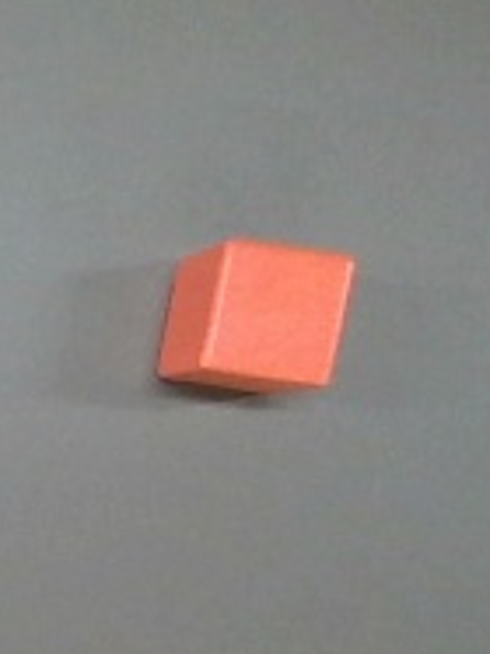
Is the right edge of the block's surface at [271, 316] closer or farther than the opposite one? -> farther
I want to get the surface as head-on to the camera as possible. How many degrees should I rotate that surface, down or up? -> turn it down by 5°
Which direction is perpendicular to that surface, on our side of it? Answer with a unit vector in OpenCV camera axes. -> x=0.38, y=-0.07, z=-0.92
